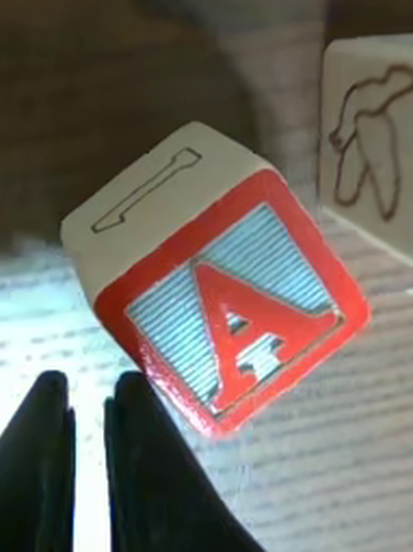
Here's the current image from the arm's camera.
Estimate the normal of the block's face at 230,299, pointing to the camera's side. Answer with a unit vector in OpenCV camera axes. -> (0.34, 0.27, -0.90)
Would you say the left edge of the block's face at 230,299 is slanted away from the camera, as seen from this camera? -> no
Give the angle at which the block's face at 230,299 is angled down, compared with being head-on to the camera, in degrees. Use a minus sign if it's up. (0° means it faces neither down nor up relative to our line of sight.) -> 19
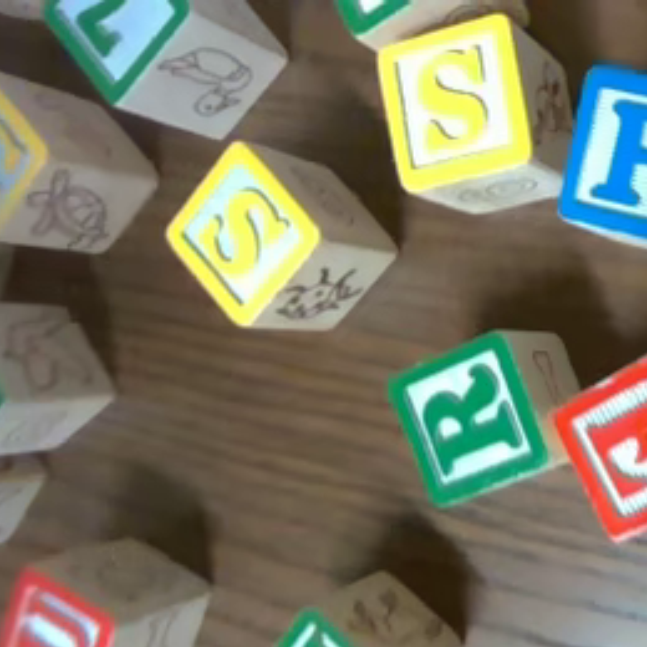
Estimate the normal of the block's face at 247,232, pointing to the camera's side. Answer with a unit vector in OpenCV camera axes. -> (-0.62, 0.03, -0.78)
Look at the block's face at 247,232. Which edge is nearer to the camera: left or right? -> right
